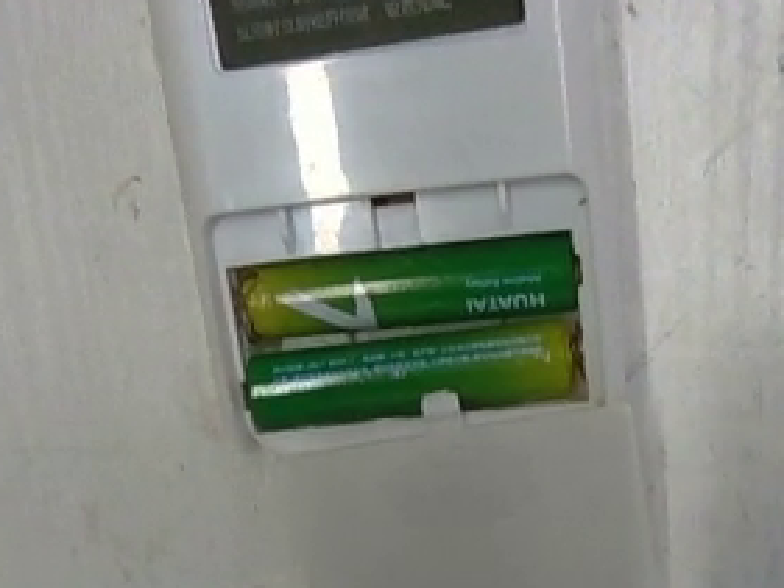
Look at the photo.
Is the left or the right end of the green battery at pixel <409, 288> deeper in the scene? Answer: the left end
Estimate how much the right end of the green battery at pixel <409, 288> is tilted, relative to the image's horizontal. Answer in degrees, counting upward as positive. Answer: 6
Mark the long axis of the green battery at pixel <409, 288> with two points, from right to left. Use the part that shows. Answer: <579, 270> and <235, 307>
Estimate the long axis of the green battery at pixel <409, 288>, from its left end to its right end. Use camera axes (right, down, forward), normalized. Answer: [0.97, -0.12, -0.19]
